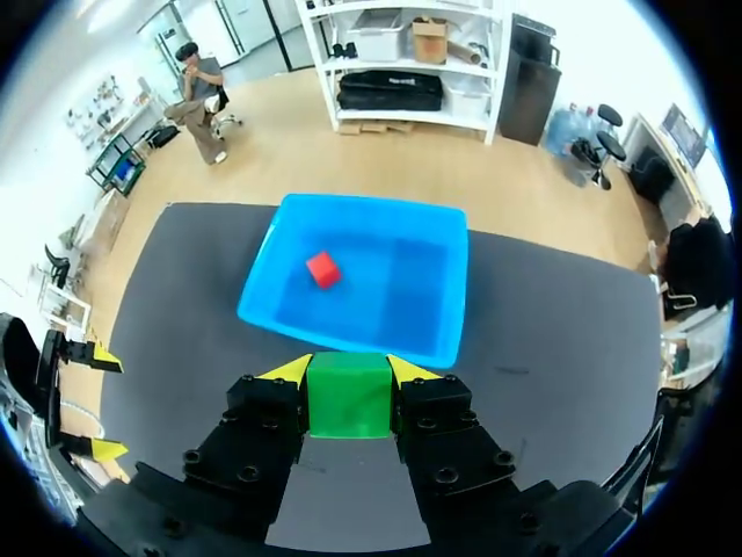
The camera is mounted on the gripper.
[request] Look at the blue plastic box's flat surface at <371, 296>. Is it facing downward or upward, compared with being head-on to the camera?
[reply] upward
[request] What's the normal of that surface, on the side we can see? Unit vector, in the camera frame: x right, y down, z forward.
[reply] (-0.11, -0.37, -0.92)
